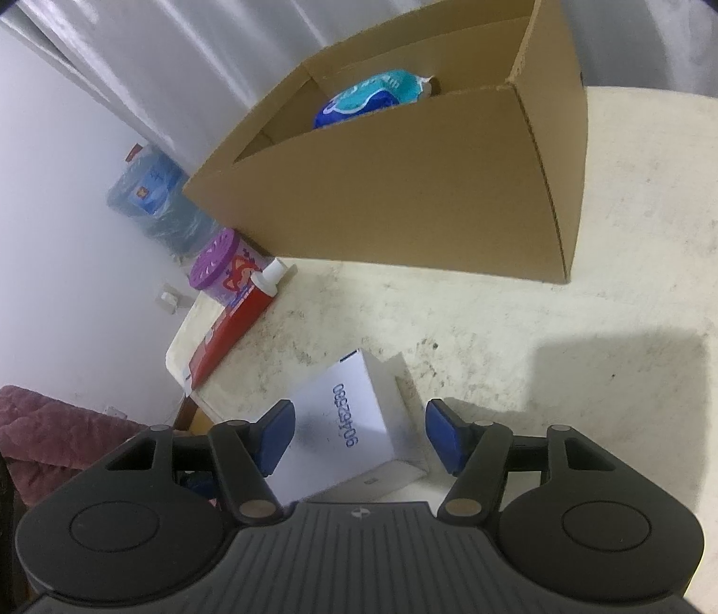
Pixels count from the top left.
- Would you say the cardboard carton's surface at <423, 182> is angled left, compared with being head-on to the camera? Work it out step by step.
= Normal (right, down, forward): (-0.44, 0.85, -0.28)
Result: yes
